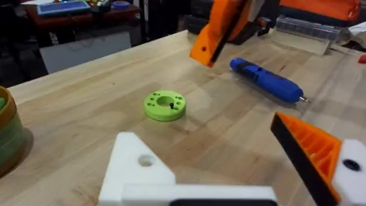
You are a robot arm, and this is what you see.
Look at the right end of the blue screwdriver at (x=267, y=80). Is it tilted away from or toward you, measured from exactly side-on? Toward.
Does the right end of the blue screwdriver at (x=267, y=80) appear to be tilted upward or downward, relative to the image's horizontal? Down.
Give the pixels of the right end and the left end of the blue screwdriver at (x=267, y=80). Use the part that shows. (x=308, y=102) and (x=231, y=61)
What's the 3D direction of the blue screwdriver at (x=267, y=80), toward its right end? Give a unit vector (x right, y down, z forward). x=0.54, y=0.50, z=-0.68
